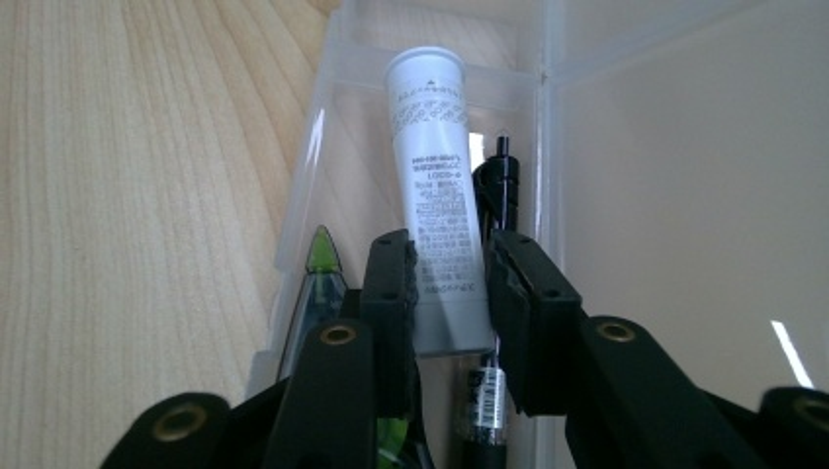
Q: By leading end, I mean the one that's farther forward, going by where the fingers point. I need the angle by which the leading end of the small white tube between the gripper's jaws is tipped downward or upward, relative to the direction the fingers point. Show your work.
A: Ends: upper (418, 48); lower (461, 354)
Axis, lower to upper (right, down, forward): (-0.12, -0.98, 0.17)
Fingers: (-0.01, -0.31, 0.95)
Result: 62 degrees upward
